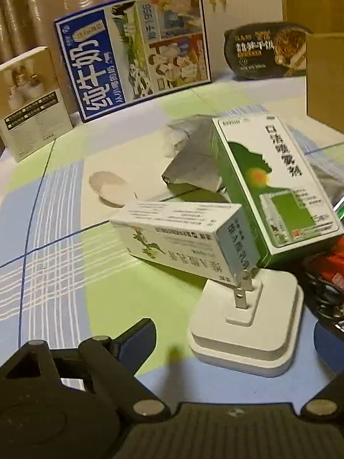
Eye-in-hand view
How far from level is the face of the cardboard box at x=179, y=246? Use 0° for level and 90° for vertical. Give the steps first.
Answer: Normal (right, down, forward): x=-0.68, y=0.57, z=-0.47
Up: x=-0.23, y=-0.71, z=-0.67
Result: 86 deg.
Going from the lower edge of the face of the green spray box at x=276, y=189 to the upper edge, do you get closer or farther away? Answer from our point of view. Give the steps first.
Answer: Normal (right, down, forward): x=-0.05, y=-0.45, z=-0.89
Result: Farther away.
